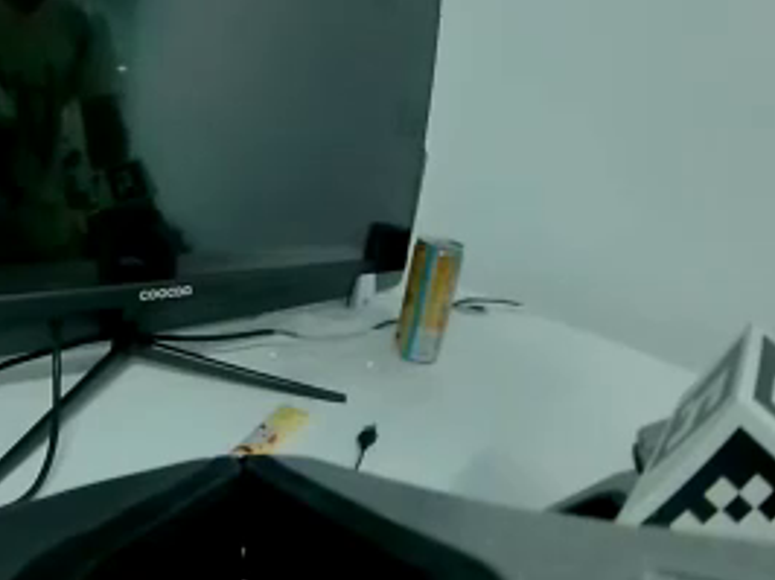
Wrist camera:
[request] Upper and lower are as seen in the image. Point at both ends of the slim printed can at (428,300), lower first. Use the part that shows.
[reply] (412,361) and (442,238)
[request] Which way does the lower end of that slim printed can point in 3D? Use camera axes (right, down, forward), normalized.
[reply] x=-0.20, y=0.94, z=0.28
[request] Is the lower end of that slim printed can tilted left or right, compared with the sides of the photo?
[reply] left
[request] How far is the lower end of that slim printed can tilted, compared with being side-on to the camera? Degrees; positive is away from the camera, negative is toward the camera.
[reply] 17
